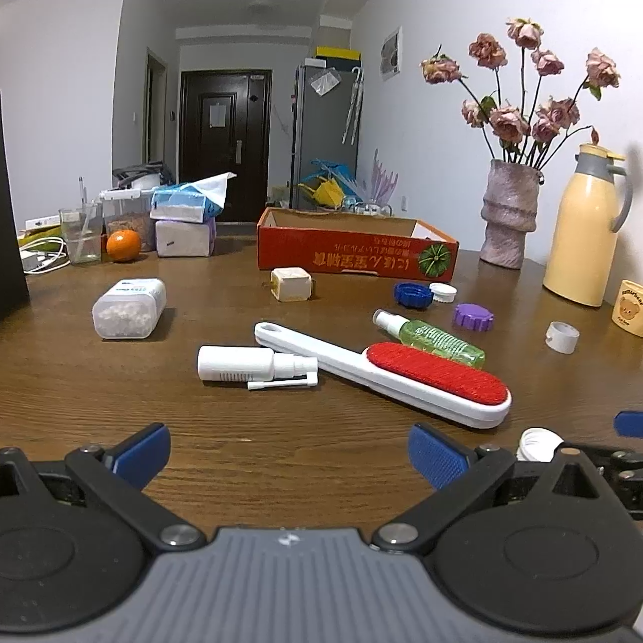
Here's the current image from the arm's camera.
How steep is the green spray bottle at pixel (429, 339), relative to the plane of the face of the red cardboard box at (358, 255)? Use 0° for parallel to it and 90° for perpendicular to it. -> 53°
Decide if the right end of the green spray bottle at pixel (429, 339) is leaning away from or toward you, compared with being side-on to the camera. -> Toward
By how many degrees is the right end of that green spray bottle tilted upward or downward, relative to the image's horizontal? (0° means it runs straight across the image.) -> Down by 23°
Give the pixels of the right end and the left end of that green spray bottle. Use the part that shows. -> (484, 363) and (373, 316)
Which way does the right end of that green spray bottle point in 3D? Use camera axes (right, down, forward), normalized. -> x=0.64, y=0.30, z=-0.71
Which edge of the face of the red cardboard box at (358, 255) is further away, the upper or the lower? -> Lower
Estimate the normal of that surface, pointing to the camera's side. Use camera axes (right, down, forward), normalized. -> x=0.06, y=0.45, z=-0.89
